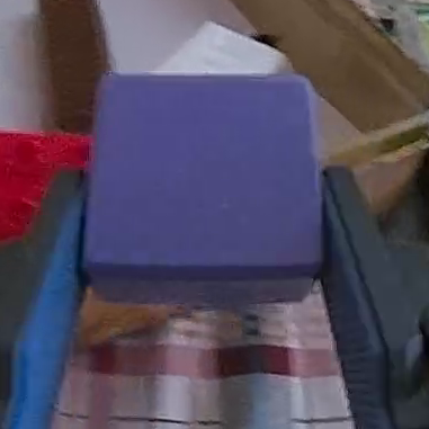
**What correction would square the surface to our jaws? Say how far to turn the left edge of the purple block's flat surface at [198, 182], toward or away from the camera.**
Turn it toward the camera by 2°

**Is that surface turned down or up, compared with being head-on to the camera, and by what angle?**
Up by 27°

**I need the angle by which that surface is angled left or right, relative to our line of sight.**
Left by 1°

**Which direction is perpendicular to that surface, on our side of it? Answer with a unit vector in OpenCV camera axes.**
[0.00, -0.41, -0.91]

